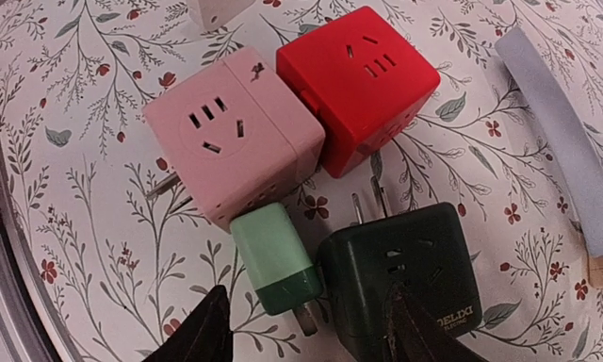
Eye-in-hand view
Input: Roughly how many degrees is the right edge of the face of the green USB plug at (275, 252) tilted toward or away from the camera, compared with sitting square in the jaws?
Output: 1 deg away from the camera
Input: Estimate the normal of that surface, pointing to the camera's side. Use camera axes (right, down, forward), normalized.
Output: (-0.01, -0.32, -0.95)
